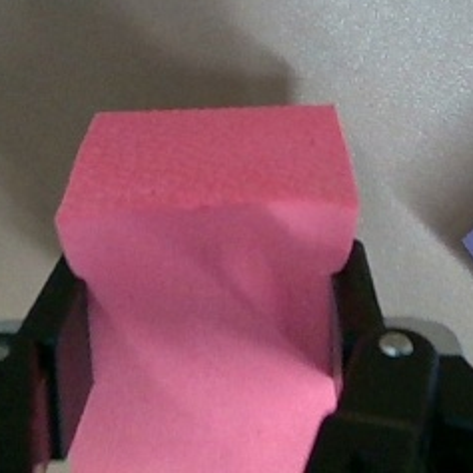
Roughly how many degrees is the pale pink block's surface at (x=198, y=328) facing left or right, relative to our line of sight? Left by 4°.
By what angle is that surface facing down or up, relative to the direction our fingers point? Down by 6°.
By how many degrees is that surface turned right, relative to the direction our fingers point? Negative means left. 0
